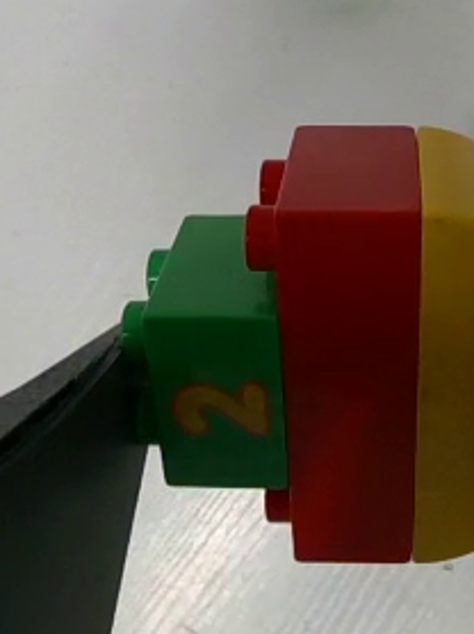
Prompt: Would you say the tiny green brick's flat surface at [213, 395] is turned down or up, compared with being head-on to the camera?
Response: down

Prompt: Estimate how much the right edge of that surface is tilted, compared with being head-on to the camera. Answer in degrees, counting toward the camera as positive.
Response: 12

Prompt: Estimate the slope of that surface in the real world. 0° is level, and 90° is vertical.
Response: 31 degrees

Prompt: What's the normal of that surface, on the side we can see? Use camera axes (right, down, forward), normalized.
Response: [-0.15, 0.55, -0.82]

